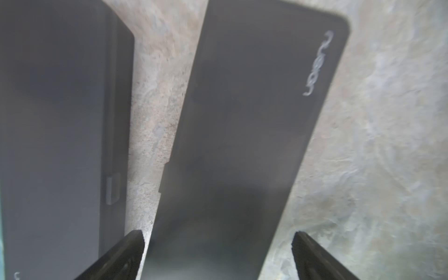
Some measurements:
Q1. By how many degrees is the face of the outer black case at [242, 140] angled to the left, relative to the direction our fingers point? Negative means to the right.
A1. 2

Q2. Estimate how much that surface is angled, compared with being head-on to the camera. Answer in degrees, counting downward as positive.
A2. 6

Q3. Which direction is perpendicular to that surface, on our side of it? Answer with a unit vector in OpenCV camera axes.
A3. [-0.01, 0.10, -0.99]

